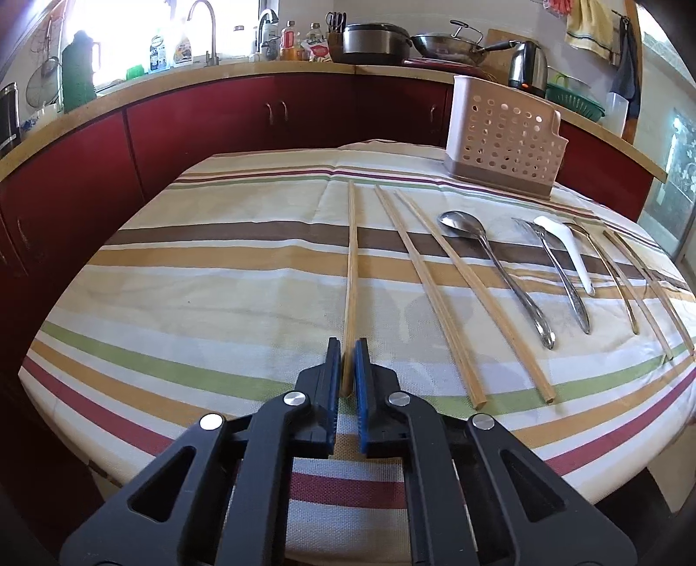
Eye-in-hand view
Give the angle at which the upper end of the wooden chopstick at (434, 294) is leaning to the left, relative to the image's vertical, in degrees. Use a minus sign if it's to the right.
25

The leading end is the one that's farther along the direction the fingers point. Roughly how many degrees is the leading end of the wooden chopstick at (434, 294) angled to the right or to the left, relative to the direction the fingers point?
left by 8°

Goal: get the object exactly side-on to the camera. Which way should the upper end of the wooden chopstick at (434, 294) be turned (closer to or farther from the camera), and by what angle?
turn it closer to the camera by 48°

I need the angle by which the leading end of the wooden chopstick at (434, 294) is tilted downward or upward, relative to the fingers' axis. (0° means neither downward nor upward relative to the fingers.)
up by 28°

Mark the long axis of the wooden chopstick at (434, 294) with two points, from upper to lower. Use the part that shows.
(376, 184) and (481, 407)

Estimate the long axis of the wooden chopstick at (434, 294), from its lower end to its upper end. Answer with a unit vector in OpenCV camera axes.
(-0.13, -0.69, 0.71)

